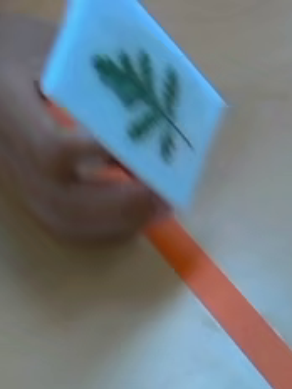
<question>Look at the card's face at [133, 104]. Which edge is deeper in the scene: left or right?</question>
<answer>Right.</answer>
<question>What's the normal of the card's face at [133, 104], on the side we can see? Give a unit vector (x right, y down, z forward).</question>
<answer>x=0.68, y=-0.03, z=-0.74</answer>
